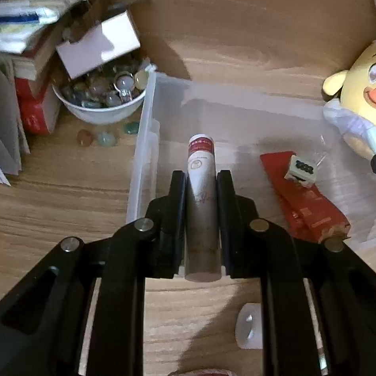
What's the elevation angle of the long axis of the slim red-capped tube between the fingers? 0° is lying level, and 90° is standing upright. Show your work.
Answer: Ends: upper (202, 134); lower (202, 282)
Axis, lower to upper (right, down, forward): x=0.04, y=-0.80, z=0.60
Up: x=0.18, y=-0.45, z=-0.87
Result: 9 degrees
